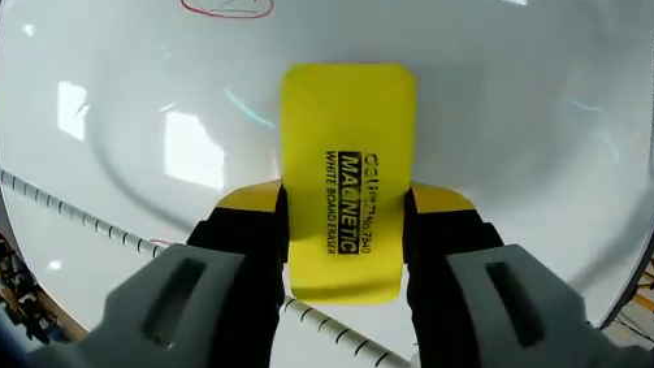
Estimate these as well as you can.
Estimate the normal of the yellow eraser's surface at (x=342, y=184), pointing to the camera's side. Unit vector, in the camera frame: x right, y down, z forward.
(-0.04, 0.34, -0.94)

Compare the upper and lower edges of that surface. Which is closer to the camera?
Upper.

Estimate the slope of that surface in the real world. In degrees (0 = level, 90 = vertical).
1°.

